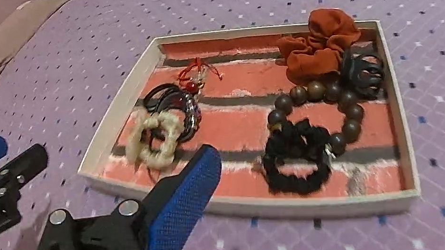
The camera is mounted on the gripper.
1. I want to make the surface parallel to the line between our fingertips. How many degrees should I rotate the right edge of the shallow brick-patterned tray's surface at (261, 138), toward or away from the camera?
turn it away from the camera by 3 degrees
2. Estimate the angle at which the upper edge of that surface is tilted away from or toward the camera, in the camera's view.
away by 36 degrees
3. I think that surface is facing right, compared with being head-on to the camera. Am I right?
no
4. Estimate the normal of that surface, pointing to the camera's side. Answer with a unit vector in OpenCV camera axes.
(-0.32, -0.62, -0.72)
